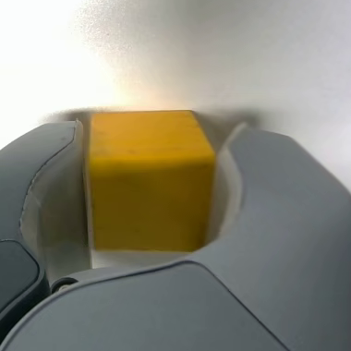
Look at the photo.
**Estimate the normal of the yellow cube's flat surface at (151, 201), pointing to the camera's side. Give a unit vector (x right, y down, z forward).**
[0.12, 0.43, -0.89]

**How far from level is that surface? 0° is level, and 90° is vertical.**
5°.

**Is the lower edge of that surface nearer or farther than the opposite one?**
Farther.

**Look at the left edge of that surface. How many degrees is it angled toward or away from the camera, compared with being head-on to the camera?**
Toward by 4°.

